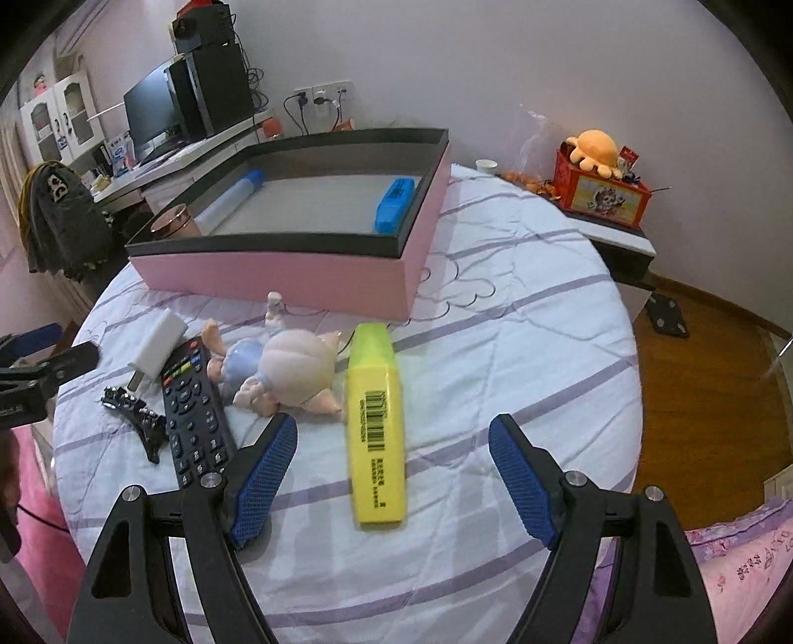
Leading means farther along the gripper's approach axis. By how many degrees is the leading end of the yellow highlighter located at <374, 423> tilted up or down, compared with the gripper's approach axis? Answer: Up by 41°
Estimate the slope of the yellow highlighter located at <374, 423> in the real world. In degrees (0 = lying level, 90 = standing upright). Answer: 4°
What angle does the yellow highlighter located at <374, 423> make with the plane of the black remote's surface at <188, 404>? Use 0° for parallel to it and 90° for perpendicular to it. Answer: 6°
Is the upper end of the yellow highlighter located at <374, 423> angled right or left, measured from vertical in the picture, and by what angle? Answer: Left by 2°
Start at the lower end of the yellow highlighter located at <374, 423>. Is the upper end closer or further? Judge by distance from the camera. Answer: Further
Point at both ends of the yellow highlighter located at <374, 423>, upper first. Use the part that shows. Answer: <372, 323> and <379, 522>
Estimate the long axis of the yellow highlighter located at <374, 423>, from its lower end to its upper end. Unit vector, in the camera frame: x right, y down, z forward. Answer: x=-0.06, y=-0.80, z=0.60
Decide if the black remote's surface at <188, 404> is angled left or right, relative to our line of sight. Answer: Left
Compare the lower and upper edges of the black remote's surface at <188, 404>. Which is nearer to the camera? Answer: The lower edge
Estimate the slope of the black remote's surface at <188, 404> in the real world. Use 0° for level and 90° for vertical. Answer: 5°
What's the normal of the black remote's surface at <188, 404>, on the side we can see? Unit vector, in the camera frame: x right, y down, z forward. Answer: x=-0.14, y=-0.67, z=-0.73
